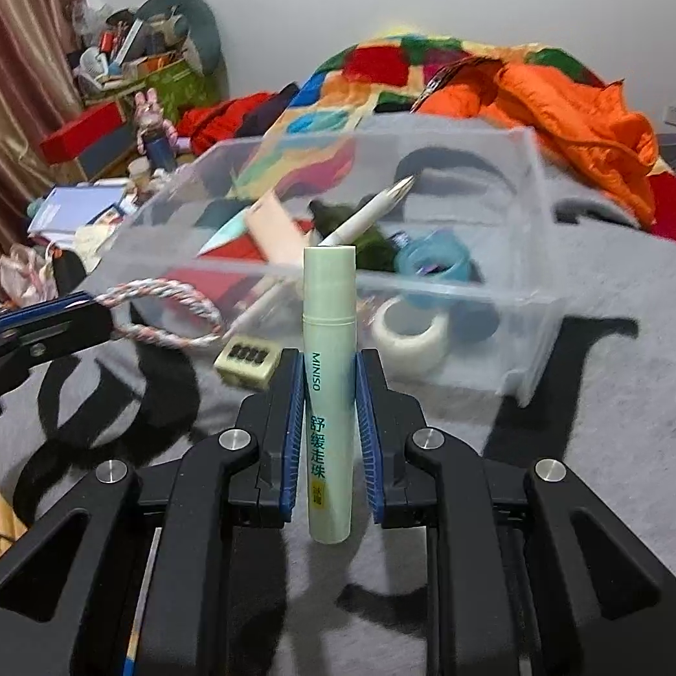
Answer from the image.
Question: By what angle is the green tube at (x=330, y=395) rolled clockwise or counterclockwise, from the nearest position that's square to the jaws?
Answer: 1° CCW.

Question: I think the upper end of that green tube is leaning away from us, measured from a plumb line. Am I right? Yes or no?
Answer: Yes.

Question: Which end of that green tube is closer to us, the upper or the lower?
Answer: Upper.

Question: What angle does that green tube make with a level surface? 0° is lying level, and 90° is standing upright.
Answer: 54°.

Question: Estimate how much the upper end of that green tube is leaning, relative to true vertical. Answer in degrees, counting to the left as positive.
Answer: -19

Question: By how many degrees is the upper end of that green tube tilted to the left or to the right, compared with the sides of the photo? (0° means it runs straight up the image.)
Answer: 0°.

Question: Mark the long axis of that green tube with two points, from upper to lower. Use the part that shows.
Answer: (x=328, y=243) and (x=330, y=544)

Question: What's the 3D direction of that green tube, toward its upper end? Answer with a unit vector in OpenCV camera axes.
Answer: x=-0.01, y=-0.97, z=-0.25

